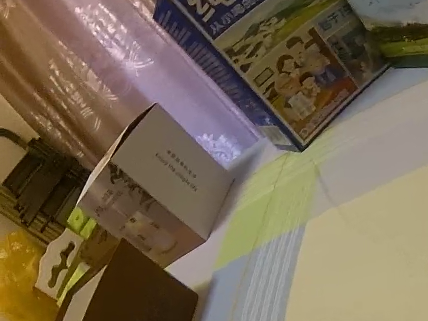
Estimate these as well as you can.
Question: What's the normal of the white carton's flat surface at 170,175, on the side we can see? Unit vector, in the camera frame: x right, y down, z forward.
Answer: x=0.62, y=-0.43, z=-0.66

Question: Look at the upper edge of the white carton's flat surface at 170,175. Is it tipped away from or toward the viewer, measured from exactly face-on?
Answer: Away from the viewer.

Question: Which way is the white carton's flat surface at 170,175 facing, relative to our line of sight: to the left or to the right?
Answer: To the right.

